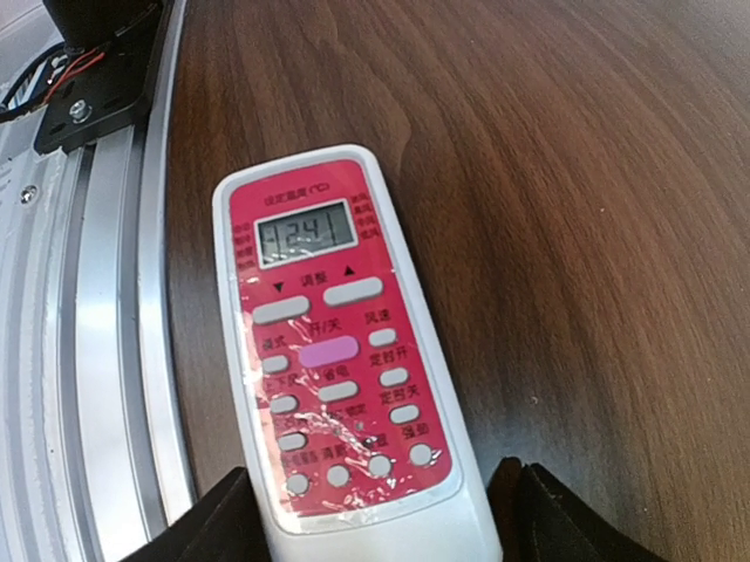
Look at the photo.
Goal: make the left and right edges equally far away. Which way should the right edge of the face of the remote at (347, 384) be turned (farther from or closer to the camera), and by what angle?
turn it farther from the camera by 7°

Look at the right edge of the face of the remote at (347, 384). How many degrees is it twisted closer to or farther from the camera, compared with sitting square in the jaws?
closer by 1°

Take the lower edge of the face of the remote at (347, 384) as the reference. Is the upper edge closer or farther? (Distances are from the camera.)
farther

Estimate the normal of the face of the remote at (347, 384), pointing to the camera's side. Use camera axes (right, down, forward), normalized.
x=-0.05, y=-0.42, z=-0.90

